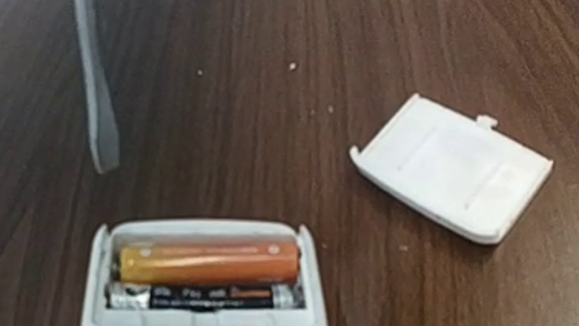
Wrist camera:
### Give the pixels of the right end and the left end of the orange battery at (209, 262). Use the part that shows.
(299, 260) and (119, 264)

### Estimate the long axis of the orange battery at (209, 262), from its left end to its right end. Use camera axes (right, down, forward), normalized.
x=0.99, y=-0.01, z=0.16

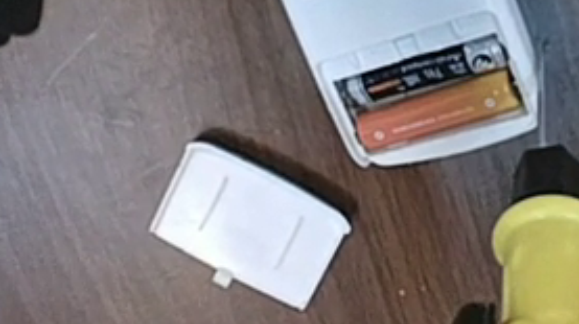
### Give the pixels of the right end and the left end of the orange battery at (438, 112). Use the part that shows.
(517, 87) and (358, 135)

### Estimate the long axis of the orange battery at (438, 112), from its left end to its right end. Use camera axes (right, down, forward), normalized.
x=0.83, y=-0.23, z=-0.50

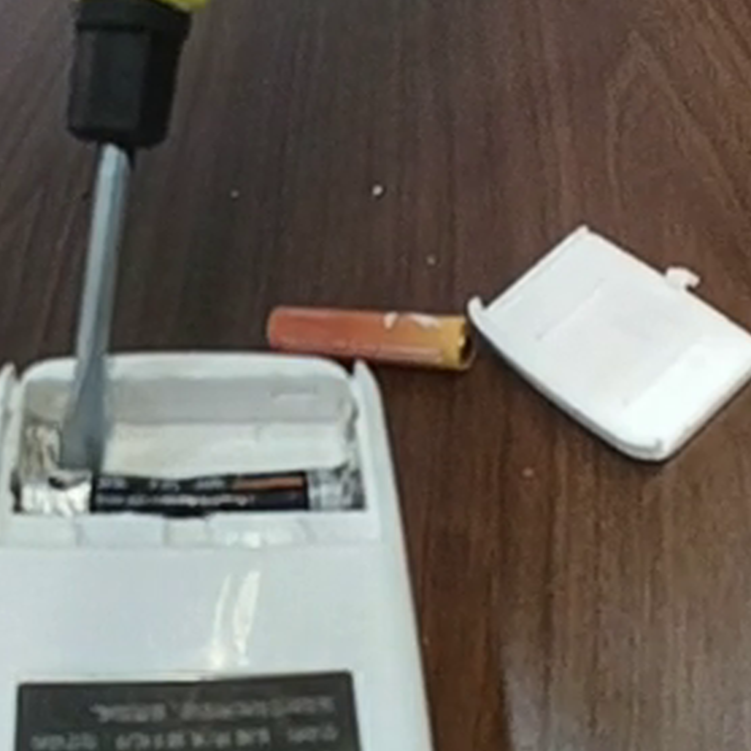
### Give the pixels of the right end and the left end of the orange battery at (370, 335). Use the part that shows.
(472, 345) and (268, 327)

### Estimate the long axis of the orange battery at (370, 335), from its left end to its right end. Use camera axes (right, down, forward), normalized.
x=0.88, y=0.10, z=-0.46

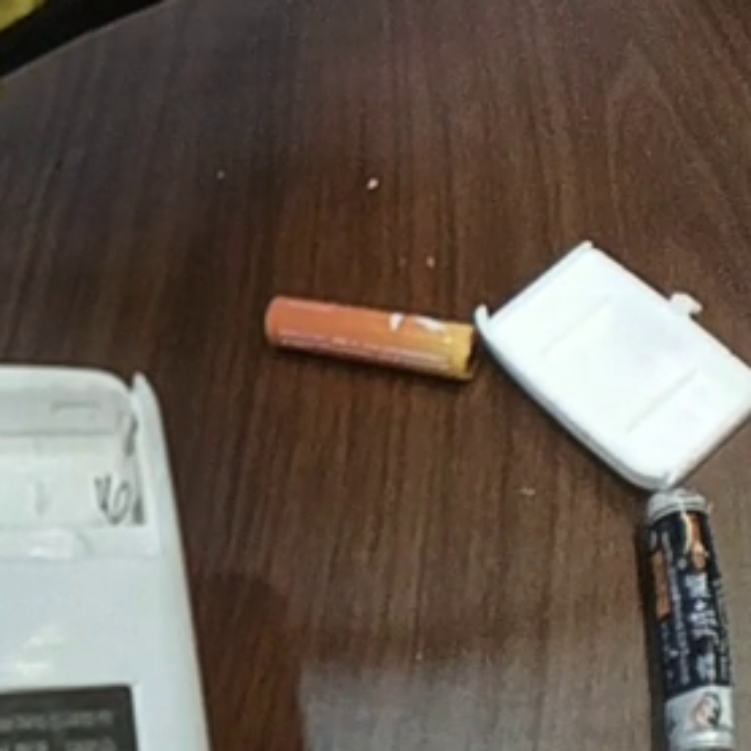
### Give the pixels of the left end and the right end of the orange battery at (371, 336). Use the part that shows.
(266, 319) and (476, 355)

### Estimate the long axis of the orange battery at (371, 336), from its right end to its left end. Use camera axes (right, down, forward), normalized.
x=-0.92, y=-0.17, z=0.36

